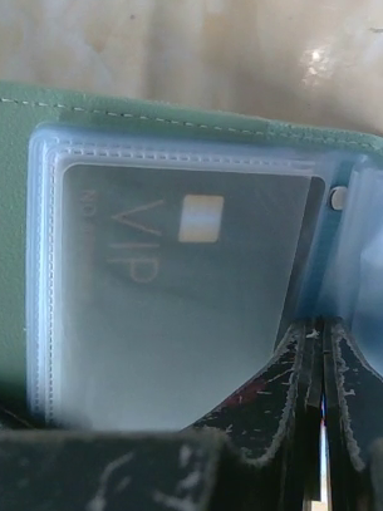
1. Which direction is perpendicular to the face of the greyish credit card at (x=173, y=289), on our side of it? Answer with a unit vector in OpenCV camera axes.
x=0.19, y=0.40, z=-0.90
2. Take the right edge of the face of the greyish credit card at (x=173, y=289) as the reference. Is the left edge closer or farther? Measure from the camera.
closer
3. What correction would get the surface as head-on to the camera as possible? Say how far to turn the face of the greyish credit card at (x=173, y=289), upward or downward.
turn it upward by 27°
